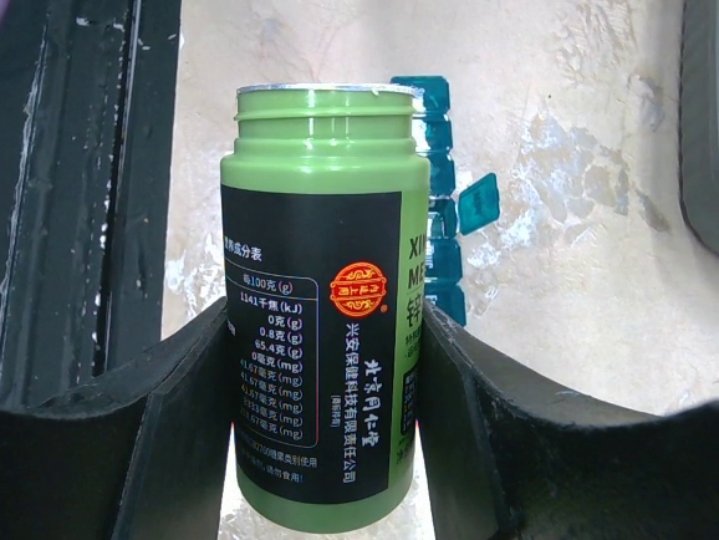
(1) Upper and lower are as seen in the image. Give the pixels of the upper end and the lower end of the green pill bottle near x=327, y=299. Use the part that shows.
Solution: x=324, y=84 and x=330, y=531
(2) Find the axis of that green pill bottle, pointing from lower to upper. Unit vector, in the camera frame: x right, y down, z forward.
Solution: [0.00, -0.96, -0.27]
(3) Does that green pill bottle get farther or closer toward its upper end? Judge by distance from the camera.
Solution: Closer.
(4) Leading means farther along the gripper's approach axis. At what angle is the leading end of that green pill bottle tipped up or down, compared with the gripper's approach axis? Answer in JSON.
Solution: {"direction": "up", "degrees": 53}
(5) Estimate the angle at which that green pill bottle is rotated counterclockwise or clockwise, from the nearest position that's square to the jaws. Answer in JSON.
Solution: {"direction": "counterclockwise", "degrees": 1}
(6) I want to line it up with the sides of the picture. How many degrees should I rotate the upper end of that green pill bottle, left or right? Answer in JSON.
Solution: {"turn": "right", "degrees": 1}
